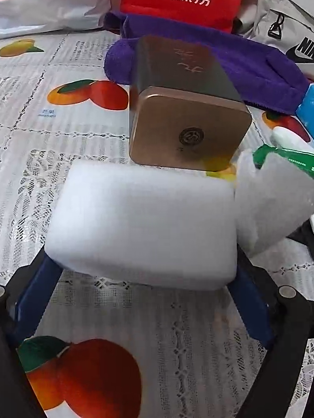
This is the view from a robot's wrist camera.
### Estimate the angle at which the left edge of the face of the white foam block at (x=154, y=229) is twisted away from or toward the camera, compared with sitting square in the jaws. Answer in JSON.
{"direction": "toward", "degrees": 2}

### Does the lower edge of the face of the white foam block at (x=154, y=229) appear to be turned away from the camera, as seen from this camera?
No

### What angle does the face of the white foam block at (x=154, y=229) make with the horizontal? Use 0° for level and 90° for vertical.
11°

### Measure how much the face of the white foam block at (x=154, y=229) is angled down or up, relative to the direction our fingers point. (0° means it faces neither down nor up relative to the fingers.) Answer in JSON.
{"direction": "up", "degrees": 45}

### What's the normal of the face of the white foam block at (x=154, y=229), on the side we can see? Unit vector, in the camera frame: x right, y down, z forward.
(0.10, -0.38, -0.92)

